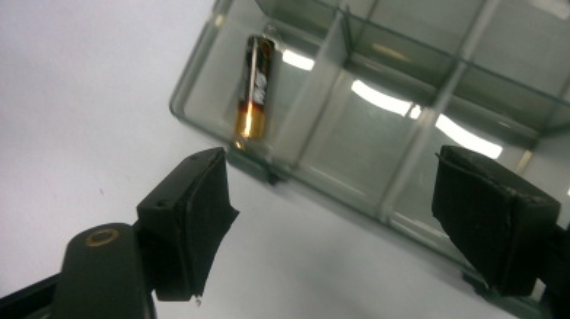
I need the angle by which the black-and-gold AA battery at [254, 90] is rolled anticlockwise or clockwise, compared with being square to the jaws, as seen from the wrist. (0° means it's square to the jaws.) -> 9° clockwise
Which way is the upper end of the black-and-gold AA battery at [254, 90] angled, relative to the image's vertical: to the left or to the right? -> right
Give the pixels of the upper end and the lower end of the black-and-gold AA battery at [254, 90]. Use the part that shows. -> [261, 37] and [246, 139]
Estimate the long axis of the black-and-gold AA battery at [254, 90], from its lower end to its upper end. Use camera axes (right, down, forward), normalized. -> [0.15, -0.99, -0.06]
